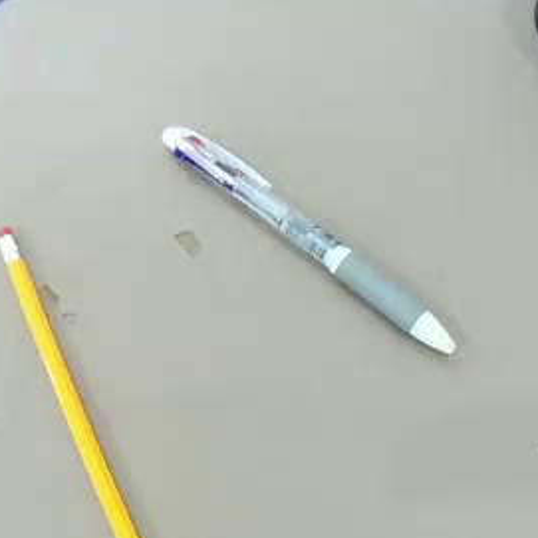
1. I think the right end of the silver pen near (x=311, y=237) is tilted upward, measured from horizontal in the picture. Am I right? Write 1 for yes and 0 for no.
0
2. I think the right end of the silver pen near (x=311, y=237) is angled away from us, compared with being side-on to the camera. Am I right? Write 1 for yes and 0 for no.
0
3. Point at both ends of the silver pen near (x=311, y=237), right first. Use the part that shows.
(x=451, y=352) and (x=165, y=129)
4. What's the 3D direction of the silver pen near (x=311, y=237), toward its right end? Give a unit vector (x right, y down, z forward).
x=0.72, y=0.59, z=-0.36
